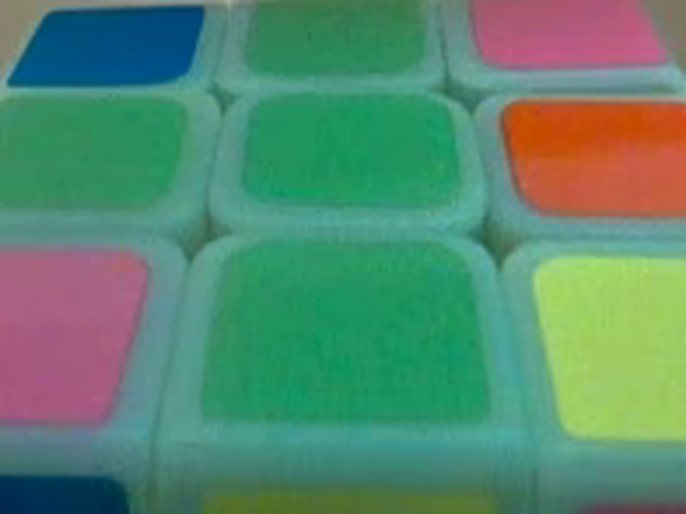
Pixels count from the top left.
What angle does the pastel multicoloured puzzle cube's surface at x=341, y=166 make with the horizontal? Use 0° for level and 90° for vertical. 75 deg
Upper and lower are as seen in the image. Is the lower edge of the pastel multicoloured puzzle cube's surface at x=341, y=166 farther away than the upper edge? no
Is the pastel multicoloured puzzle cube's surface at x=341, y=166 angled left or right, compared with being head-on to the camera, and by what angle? 4 deg left
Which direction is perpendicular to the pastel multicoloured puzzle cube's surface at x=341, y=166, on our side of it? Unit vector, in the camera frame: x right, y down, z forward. (-0.04, -0.77, -0.63)
